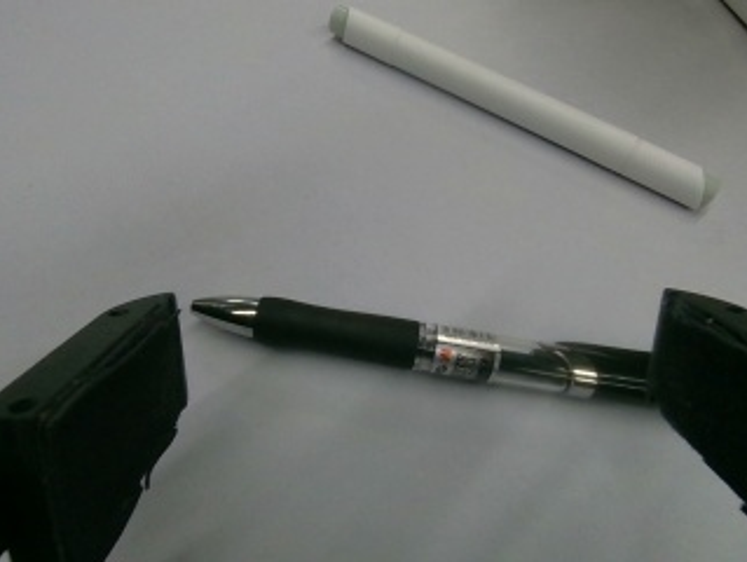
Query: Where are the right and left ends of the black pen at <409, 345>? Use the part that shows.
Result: <648, 384> and <191, 309>
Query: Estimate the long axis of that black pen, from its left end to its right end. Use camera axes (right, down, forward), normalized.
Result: x=0.99, y=0.16, z=0.05
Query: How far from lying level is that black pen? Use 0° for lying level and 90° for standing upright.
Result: 0°
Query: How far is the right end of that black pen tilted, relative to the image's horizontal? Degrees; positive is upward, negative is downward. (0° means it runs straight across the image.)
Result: -9
